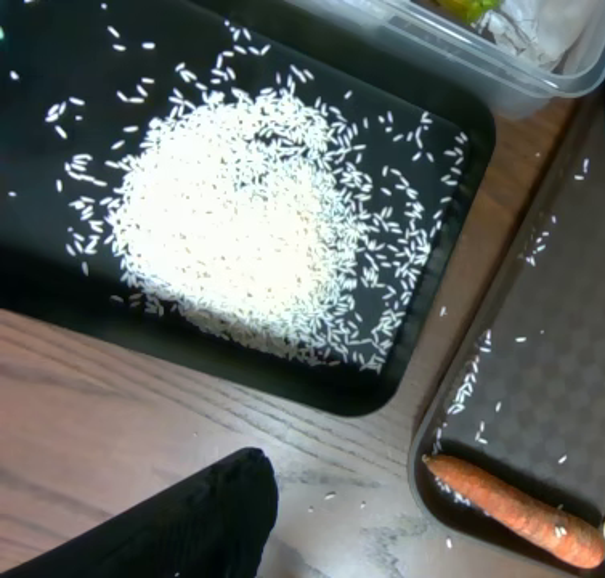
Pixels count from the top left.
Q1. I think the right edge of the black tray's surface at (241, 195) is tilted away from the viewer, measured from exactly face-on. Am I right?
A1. nope

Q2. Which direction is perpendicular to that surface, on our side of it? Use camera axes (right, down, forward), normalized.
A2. [-0.18, 0.06, -0.98]

